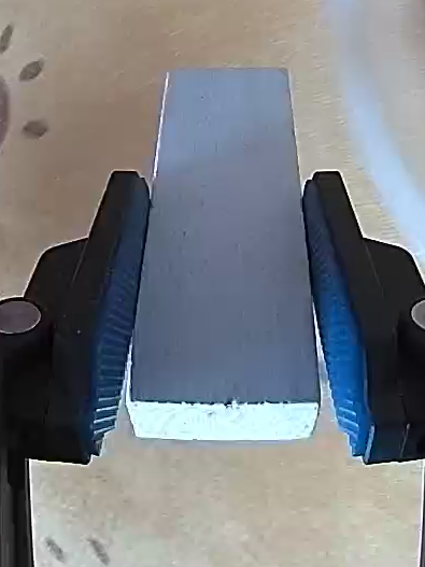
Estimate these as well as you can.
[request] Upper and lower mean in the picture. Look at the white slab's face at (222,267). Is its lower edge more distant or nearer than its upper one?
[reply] nearer
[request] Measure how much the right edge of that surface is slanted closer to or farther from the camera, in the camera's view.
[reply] 0 degrees
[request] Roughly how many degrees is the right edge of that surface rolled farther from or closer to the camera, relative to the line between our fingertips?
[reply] farther by 1 degree
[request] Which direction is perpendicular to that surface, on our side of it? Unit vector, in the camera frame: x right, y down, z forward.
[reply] [-0.01, -0.58, -0.82]
